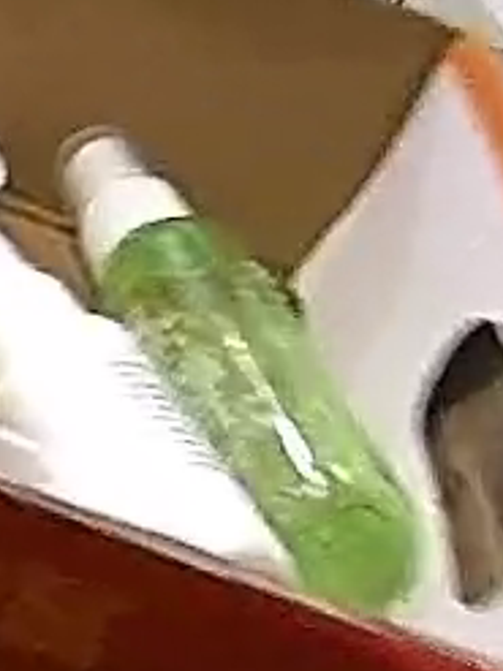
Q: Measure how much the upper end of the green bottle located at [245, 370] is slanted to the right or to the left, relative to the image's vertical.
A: 36 degrees left
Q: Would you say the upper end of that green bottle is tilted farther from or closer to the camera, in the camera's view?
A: farther
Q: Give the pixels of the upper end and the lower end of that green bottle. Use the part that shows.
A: [72, 147] and [405, 601]
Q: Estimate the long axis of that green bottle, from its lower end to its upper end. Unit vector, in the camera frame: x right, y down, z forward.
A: (-0.44, -0.52, 0.73)
